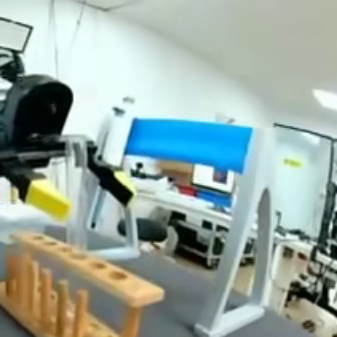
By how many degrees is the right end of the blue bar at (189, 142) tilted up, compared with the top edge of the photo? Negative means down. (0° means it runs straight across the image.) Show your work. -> Ends: right (251, 153); left (125, 136)
Result: -8
